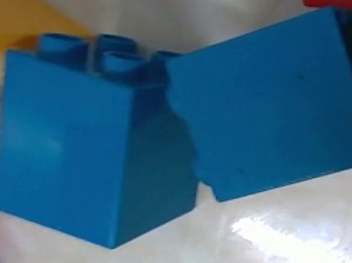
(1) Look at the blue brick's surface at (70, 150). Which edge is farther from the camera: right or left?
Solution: left
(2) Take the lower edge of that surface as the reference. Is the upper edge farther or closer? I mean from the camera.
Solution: closer
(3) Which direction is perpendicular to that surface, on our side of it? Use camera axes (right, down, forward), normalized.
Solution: (-0.57, 0.17, -0.80)
